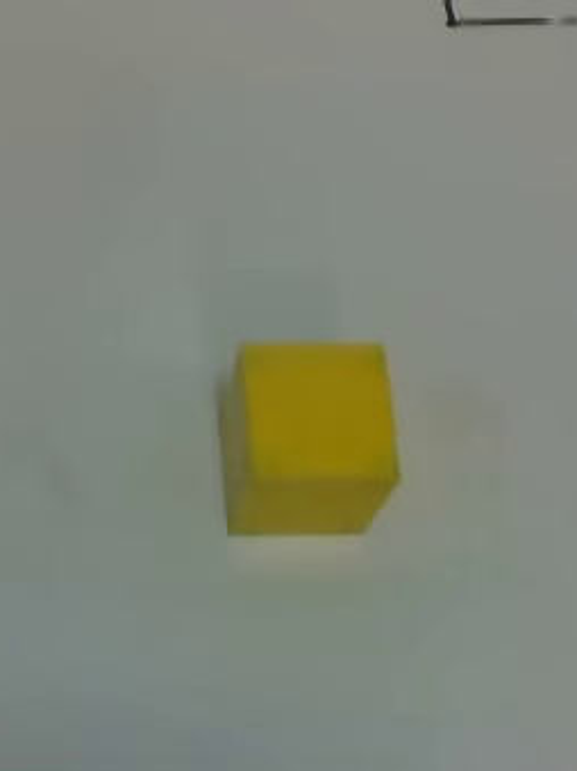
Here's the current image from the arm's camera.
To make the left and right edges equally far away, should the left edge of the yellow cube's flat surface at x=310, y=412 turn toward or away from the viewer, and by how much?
turn it away from the viewer by 7°

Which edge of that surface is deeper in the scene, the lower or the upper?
upper

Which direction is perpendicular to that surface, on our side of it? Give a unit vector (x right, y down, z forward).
x=0.09, y=-0.45, z=-0.89

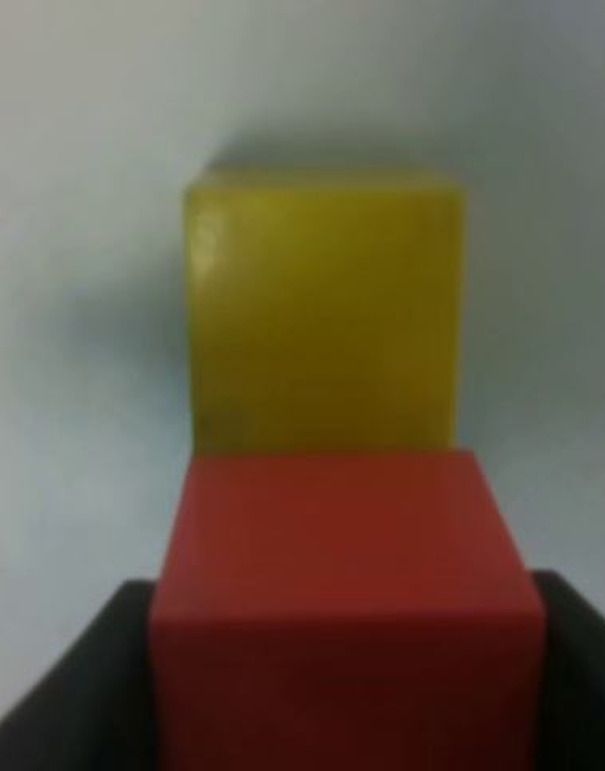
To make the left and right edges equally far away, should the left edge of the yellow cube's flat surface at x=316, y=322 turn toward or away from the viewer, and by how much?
turn it away from the viewer by 3°

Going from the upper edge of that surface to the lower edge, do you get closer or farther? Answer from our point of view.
farther

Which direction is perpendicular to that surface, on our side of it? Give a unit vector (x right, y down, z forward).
x=0.03, y=0.28, z=-0.96

